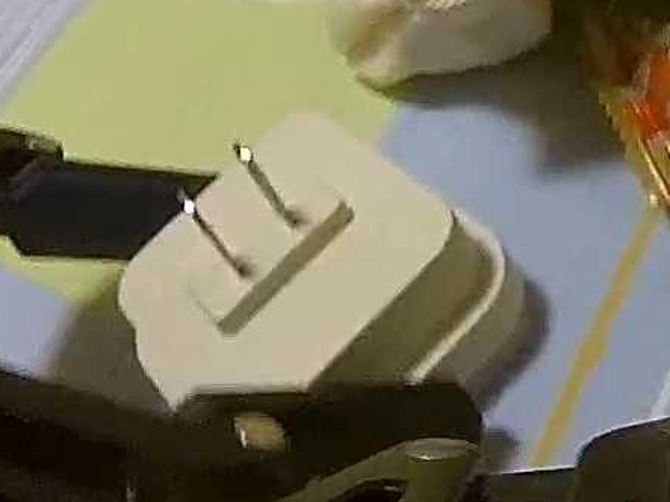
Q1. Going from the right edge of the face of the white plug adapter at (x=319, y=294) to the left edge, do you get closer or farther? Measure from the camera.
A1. farther

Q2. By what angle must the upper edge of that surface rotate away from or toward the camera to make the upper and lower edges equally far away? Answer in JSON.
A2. {"turn": "toward", "degrees": 40}

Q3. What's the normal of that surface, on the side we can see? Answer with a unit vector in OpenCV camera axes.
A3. [-0.39, -0.61, -0.69]

